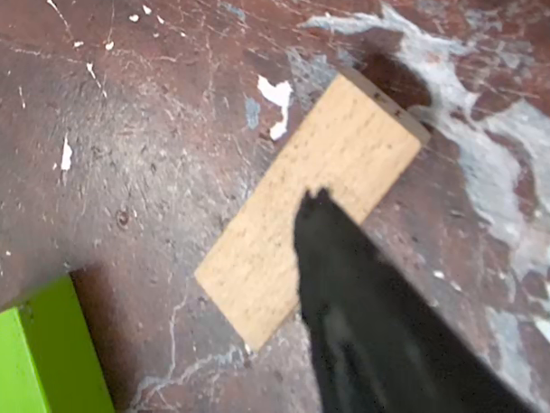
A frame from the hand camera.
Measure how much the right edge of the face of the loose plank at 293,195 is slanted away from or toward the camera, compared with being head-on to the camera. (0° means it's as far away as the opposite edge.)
20 degrees toward

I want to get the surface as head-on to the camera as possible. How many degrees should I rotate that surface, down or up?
turn it 16 degrees up

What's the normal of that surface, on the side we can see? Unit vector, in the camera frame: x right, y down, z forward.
[-0.36, 0.28, -0.89]

